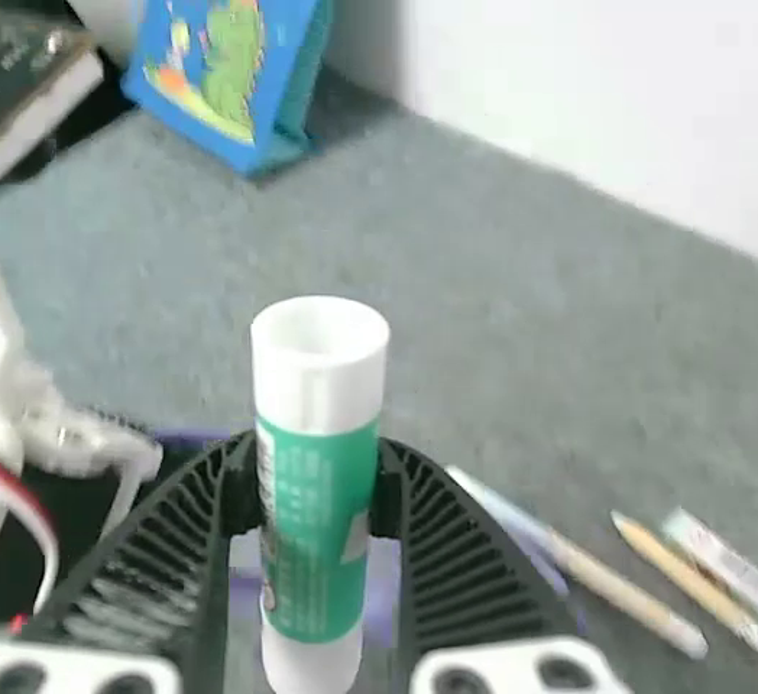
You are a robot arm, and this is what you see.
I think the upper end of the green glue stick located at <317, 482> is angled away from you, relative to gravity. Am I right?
Yes.
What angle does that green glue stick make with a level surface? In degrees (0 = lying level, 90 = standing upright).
67 degrees.
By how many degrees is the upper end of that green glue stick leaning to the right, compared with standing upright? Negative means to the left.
16
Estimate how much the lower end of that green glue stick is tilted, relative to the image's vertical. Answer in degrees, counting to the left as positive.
2
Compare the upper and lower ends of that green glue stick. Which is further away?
Lower.
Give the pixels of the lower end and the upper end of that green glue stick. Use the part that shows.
<311, 693> and <323, 296>
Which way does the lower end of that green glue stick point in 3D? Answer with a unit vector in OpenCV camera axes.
x=-0.07, y=0.89, z=0.46
